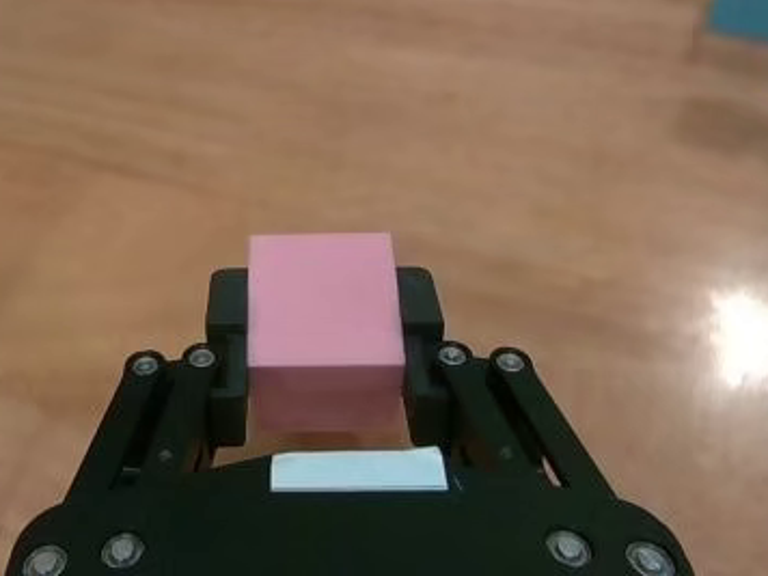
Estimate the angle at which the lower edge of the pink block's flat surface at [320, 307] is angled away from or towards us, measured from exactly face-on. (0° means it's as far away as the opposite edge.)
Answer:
Towards by 40°.
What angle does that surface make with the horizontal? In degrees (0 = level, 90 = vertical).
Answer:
11°.
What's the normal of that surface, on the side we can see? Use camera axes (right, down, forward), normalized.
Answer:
(0.04, -0.66, -0.75)
